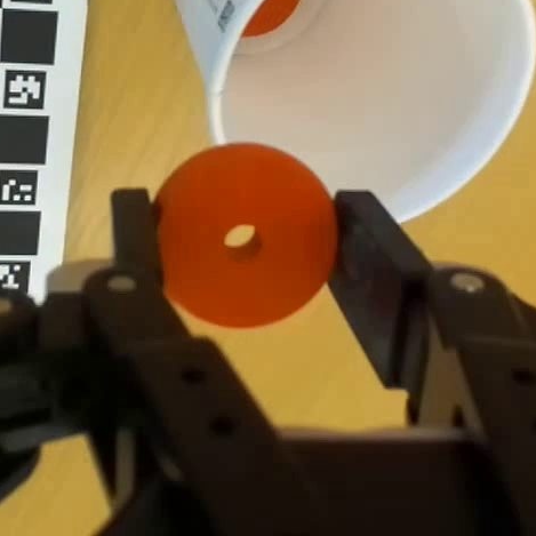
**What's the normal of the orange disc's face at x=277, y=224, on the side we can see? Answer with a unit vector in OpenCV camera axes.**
x=0.22, y=0.32, z=-0.92

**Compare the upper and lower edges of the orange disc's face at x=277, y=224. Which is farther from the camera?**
Lower.

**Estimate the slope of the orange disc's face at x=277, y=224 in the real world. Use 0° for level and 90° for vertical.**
16 degrees.

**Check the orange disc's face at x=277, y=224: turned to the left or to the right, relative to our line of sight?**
Right.

